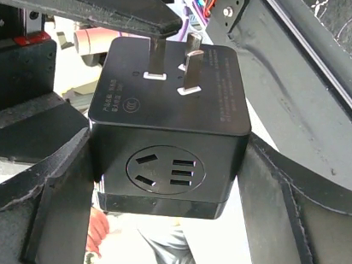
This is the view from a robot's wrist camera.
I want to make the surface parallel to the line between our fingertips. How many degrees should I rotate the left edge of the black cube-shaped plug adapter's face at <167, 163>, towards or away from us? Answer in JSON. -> {"turn": "towards", "degrees": 2}
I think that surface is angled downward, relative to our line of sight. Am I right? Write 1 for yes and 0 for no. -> 1
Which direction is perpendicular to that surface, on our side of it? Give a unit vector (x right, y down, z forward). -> [-0.03, 0.64, -0.76]
